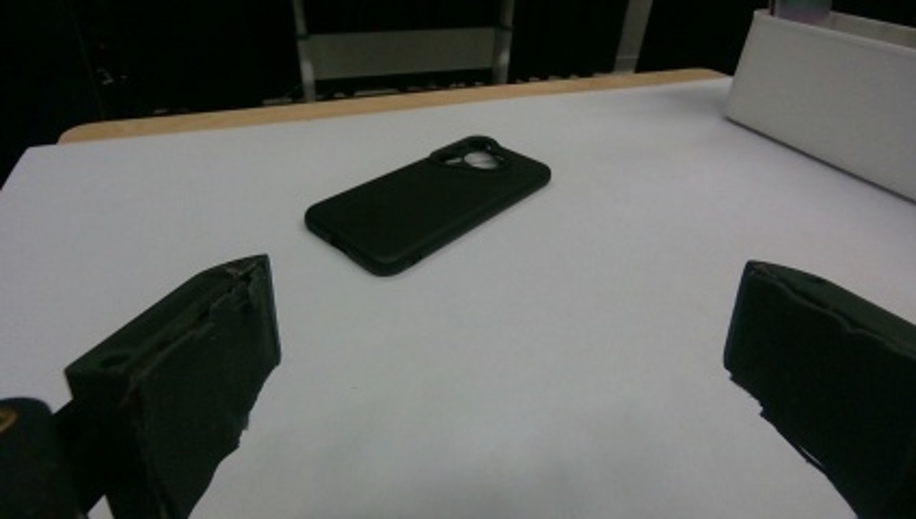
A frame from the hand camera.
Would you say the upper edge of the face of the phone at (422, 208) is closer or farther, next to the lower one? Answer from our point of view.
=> farther
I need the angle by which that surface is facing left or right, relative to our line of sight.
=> 2 degrees right
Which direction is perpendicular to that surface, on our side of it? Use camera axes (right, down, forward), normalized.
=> x=0.07, y=-0.78, z=-0.63
